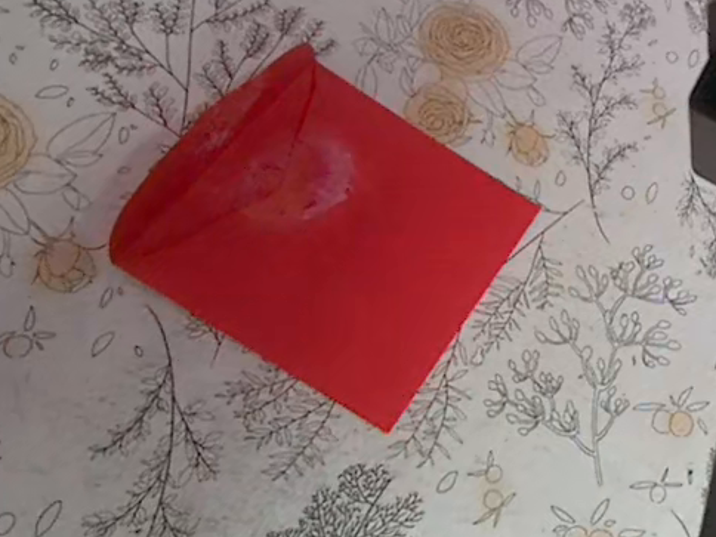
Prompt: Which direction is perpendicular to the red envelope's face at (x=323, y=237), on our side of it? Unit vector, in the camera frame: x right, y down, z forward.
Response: [0.01, -0.40, -0.92]

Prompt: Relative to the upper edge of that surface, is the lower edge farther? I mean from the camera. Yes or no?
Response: No

